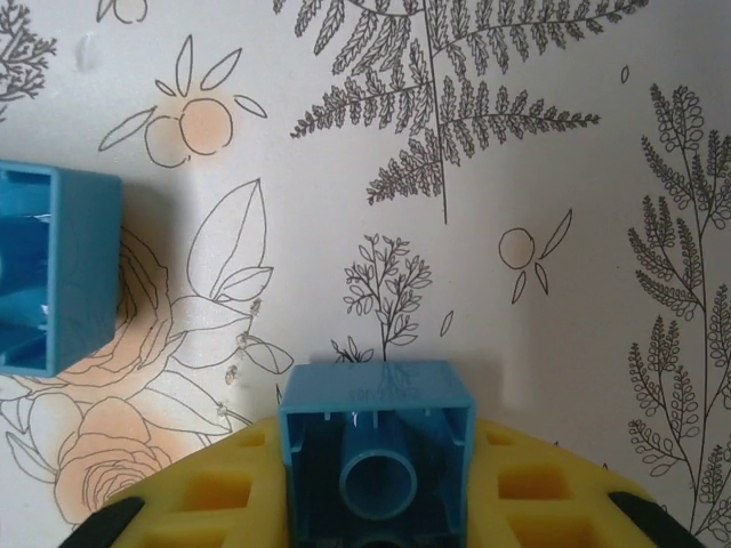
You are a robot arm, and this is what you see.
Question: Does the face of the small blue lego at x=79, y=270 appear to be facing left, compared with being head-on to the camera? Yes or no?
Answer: no

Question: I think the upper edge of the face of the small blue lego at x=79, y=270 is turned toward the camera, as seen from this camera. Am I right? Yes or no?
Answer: yes

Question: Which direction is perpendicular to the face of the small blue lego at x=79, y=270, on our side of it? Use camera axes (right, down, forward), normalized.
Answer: [0.99, 0.11, 0.03]

